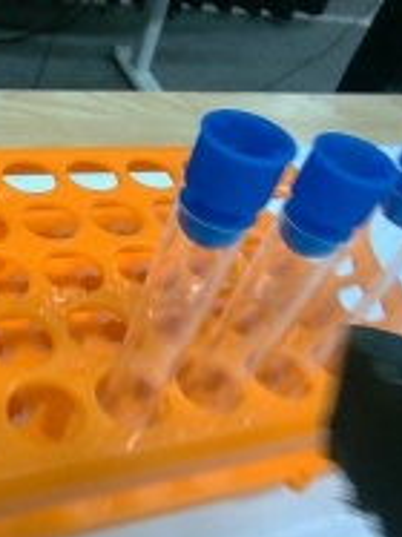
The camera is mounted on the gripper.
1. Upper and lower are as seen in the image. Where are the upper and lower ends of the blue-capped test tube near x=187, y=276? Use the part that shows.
x=258, y=116 and x=122, y=423
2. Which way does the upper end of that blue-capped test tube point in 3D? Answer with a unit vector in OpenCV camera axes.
x=0.31, y=-0.70, z=-0.64
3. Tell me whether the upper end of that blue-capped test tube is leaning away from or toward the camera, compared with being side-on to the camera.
Toward the camera.
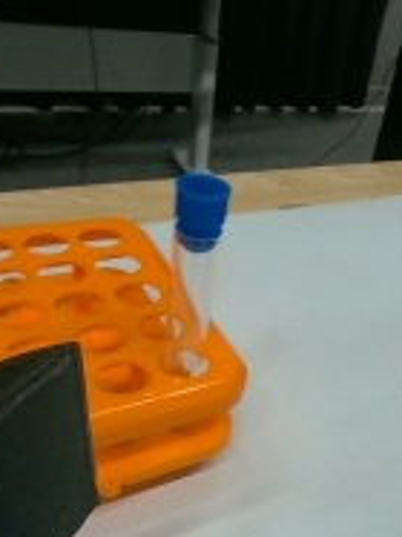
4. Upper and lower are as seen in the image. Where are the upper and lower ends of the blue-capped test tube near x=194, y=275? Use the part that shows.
x=204, y=173 and x=184, y=375
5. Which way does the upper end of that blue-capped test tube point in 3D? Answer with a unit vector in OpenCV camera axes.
x=0.09, y=-0.81, z=-0.58
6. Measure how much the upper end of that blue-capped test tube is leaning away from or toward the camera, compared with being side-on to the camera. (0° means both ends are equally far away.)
Toward the camera by 37°.
